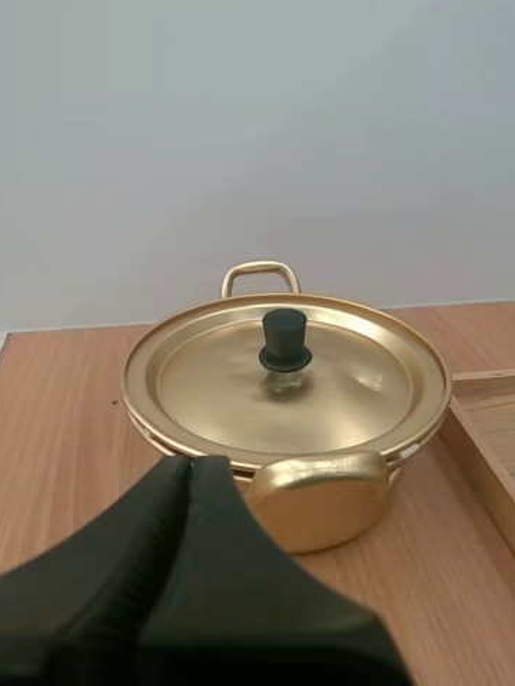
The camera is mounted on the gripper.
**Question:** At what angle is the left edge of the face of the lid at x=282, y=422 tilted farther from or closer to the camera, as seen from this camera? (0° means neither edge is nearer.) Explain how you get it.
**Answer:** Normal (right, down, forward): [0.01, -0.86, -0.51]
Result: closer by 3°

